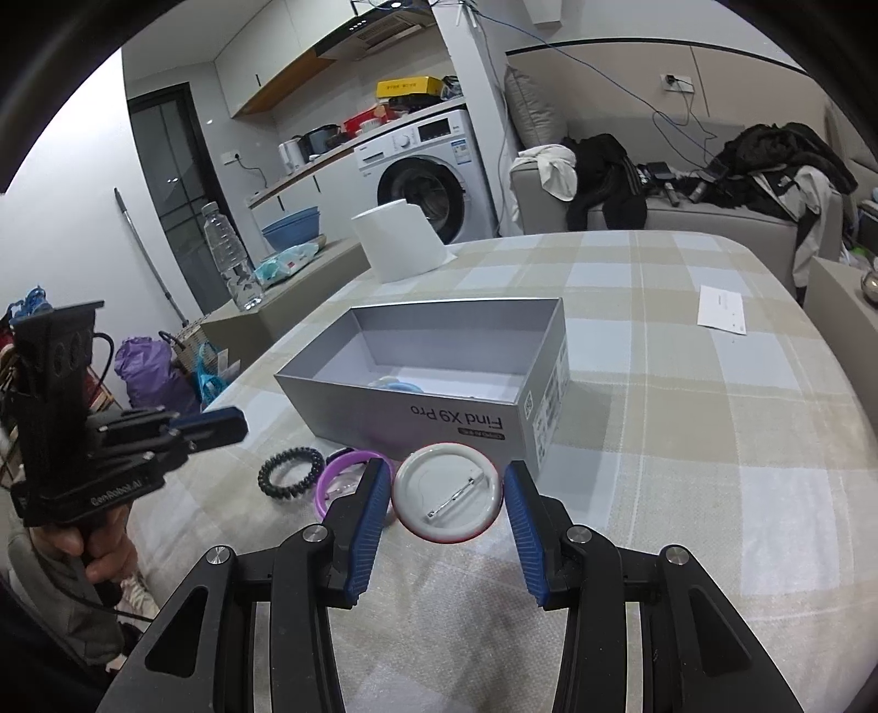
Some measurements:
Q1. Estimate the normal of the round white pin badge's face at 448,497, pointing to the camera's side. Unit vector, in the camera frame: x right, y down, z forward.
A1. (0.04, -0.68, -0.73)

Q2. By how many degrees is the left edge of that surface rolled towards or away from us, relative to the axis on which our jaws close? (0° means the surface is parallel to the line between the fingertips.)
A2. 3° towards

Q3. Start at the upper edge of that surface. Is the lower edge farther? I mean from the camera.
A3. no

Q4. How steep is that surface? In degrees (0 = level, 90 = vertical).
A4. 23°

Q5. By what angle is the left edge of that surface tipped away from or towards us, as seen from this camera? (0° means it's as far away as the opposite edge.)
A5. 4° towards

